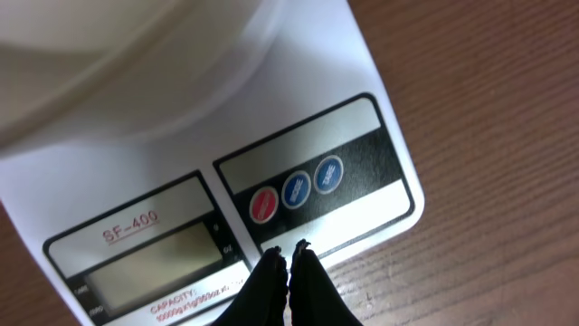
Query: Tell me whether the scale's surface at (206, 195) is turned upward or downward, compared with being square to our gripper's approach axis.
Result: Upward.
